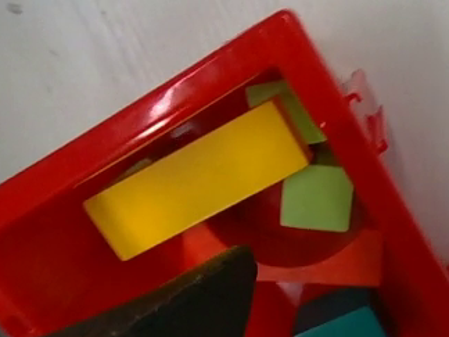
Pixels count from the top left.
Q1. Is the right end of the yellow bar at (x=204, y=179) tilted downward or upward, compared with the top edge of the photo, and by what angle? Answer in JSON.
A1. {"direction": "up", "degrees": 29}

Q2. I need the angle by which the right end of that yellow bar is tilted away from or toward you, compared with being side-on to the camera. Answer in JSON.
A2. {"direction": "toward", "degrees": 24}

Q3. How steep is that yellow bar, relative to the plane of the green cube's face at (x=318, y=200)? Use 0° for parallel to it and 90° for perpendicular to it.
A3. 2 degrees

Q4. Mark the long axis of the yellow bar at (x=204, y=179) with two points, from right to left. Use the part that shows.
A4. (x=296, y=128) and (x=103, y=236)

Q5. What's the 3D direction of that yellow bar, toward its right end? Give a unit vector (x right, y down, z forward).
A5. (0.81, -0.47, -0.35)

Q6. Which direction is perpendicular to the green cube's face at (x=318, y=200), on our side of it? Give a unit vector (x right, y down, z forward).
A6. (-0.25, 0.33, -0.91)

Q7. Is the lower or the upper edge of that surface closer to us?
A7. upper

